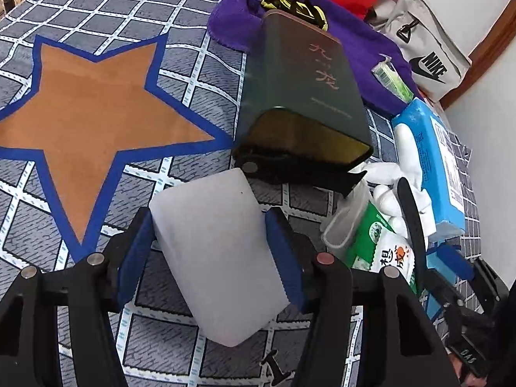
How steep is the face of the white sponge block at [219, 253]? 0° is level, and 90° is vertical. 5°
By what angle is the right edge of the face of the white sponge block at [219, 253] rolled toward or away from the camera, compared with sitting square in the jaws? away by 13°
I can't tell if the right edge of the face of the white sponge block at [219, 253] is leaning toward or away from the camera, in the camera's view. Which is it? away
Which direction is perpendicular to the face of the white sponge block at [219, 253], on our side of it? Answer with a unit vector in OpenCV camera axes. (0.42, -0.22, -0.88)
